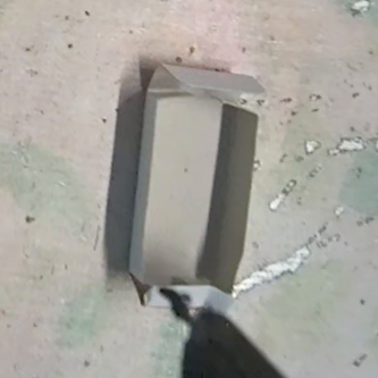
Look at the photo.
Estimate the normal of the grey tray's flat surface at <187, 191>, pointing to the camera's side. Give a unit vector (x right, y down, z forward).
(0.40, 0.32, -0.86)
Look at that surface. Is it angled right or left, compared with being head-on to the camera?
right
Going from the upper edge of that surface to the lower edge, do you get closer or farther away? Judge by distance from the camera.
farther away
